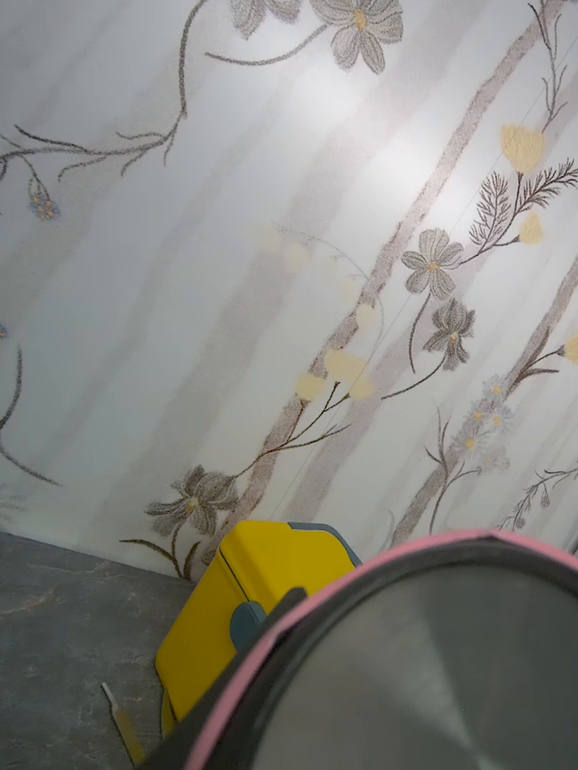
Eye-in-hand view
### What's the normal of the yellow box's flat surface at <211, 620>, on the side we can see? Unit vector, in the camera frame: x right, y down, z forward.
(-0.72, -0.28, -0.64)

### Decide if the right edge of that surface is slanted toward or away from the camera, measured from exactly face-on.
Toward the camera

